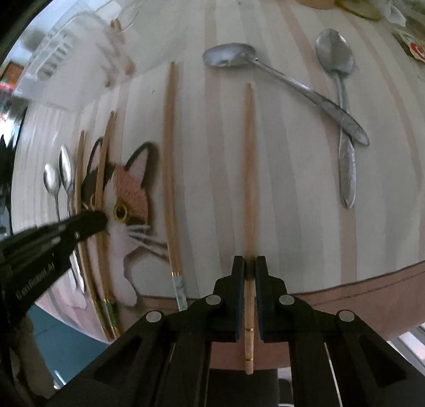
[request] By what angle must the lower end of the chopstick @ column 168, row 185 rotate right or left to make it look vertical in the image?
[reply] Turn it left by 2°.
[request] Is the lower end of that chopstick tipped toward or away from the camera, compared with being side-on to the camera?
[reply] Toward.
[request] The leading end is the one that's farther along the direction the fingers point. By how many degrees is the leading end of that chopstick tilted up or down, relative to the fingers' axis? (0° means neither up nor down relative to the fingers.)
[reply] Up by 73°.
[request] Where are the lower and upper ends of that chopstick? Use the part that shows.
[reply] column 184, row 310 and column 175, row 61
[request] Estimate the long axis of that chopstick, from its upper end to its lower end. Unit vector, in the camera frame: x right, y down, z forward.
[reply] (0.09, 0.99, -0.09)
